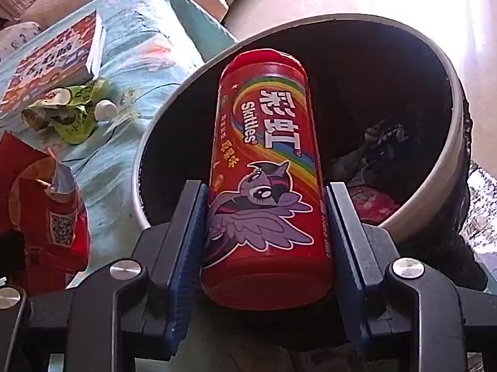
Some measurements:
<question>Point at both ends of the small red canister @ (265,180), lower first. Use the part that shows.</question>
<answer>(266,310) and (263,49)</answer>
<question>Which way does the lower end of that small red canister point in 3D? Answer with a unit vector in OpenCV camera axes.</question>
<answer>x=-0.02, y=0.81, z=-0.59</answer>
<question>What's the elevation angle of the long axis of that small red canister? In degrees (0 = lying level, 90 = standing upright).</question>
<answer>3°</answer>
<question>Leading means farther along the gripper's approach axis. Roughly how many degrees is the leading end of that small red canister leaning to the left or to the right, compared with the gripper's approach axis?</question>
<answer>0°</answer>
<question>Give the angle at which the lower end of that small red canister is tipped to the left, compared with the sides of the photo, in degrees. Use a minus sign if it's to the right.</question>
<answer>-1</answer>
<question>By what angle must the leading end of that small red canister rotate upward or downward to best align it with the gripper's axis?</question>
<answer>Turn it 25° down</answer>
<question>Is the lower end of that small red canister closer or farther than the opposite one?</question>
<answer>Closer</answer>
